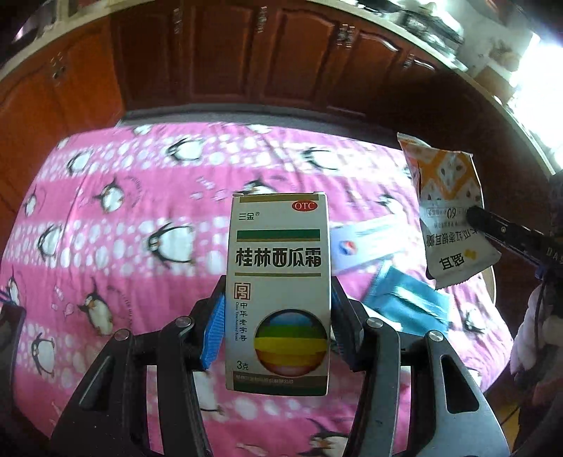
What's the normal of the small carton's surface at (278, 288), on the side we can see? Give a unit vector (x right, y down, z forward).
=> x=-0.13, y=-0.30, z=-0.94
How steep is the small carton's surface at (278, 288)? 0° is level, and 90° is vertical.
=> 22°.
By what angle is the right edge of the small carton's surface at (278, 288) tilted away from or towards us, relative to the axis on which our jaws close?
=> 9° towards us.
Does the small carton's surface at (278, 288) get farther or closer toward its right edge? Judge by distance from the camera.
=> Closer.
